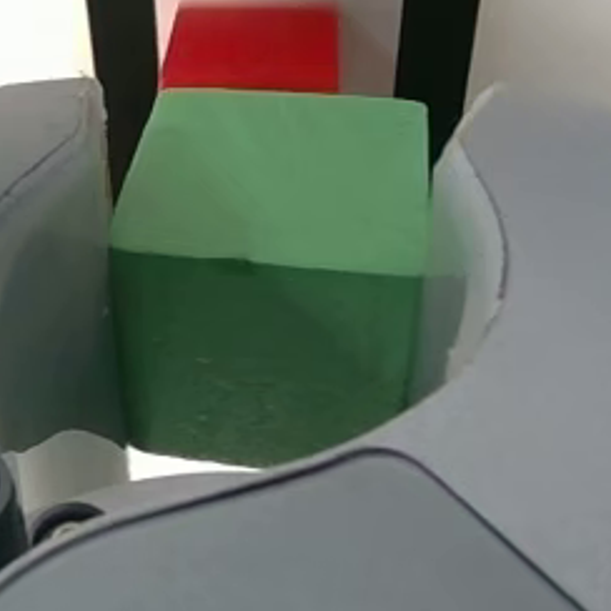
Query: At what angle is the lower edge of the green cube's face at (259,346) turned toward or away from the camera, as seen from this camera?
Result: 37 degrees away
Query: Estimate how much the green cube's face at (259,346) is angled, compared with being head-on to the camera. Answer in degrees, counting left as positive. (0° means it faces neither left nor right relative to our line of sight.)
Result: 5
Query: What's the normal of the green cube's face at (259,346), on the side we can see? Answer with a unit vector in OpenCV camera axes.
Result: [-0.03, 0.57, -0.82]
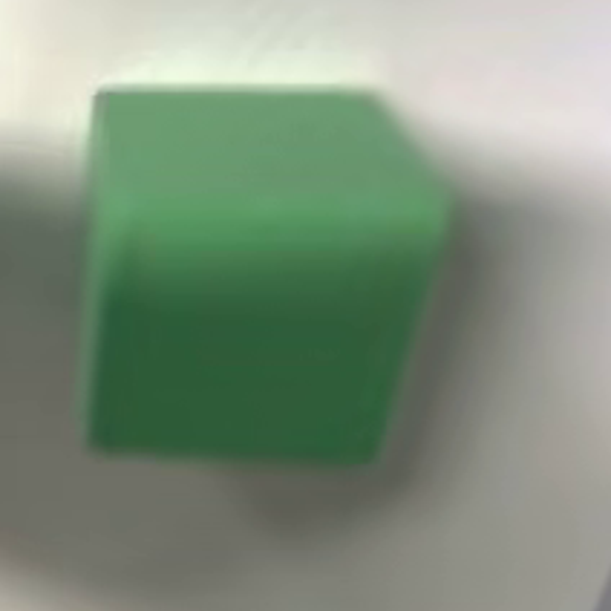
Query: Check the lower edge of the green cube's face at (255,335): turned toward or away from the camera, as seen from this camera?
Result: Away
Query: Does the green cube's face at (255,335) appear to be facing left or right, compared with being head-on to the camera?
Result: Right
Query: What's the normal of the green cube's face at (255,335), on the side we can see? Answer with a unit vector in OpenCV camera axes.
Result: [0.21, 0.52, -0.83]
